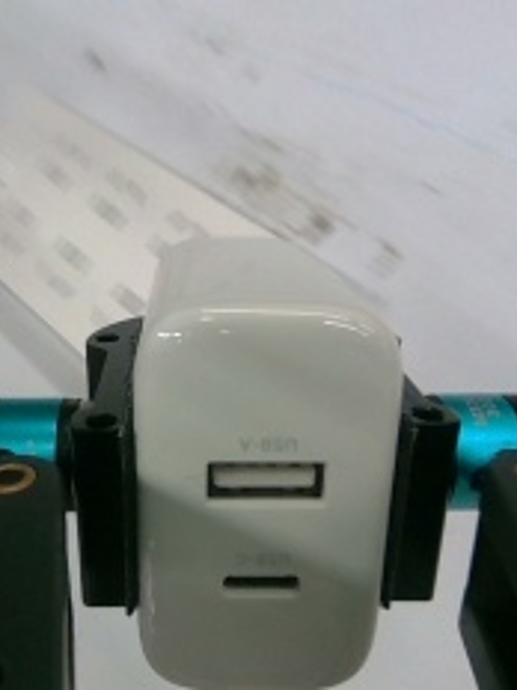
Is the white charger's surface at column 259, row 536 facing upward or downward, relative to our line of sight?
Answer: Downward
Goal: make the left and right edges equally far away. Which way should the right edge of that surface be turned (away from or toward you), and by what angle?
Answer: Turn it toward me by 7 deg
